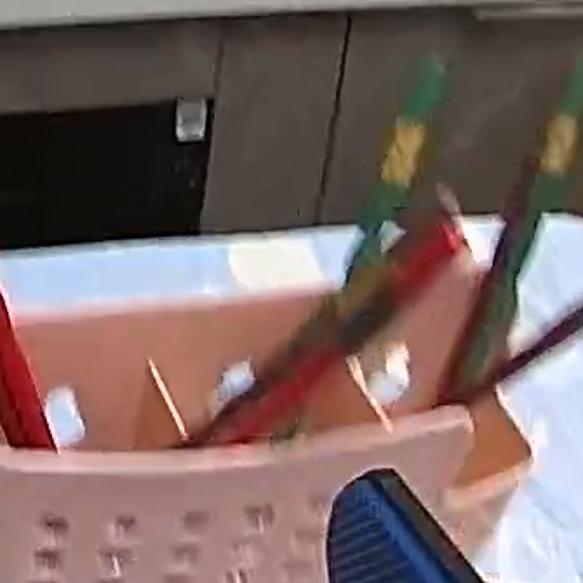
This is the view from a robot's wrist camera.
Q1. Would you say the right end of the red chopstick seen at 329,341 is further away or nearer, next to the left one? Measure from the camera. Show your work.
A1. Ends: right 455,219; left 198,457
Axis, left to right (right, down, forward): (0.60, -0.59, -0.54)
Result: nearer

